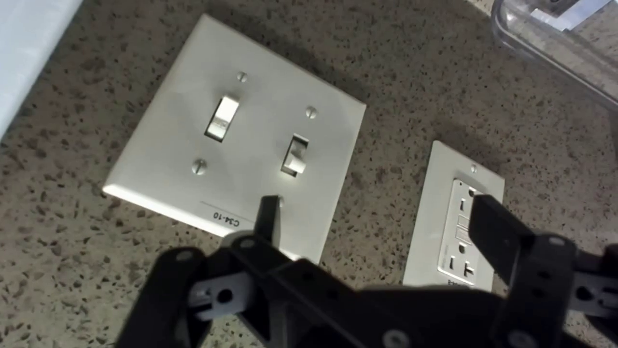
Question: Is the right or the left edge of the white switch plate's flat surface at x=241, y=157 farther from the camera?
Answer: the right edge

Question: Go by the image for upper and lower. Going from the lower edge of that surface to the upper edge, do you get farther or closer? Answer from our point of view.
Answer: farther

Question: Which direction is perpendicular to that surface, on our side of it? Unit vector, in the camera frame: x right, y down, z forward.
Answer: (0.40, -0.24, -0.88)

